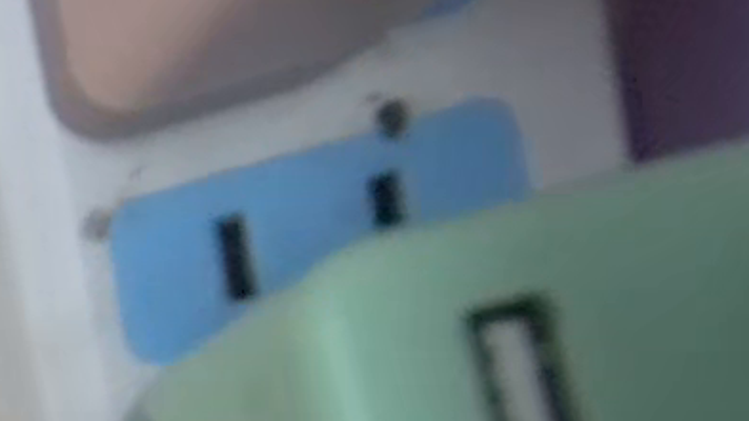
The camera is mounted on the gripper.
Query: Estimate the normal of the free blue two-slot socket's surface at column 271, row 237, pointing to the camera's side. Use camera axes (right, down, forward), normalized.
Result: x=0.28, y=-0.21, z=-0.94
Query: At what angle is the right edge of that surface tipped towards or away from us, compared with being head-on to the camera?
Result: Away by 14°
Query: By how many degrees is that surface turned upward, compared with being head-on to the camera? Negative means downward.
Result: 12
